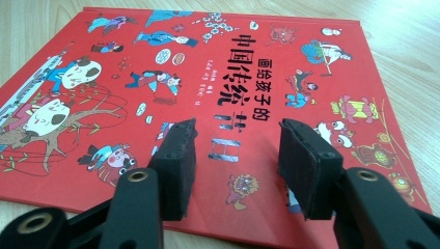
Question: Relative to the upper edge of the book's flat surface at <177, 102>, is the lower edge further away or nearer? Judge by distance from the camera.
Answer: Nearer

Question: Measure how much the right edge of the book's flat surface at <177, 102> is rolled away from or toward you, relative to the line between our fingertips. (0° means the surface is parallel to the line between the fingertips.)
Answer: 2° toward me

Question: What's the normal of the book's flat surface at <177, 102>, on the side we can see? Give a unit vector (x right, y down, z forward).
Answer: x=-0.03, y=-0.59, z=-0.81

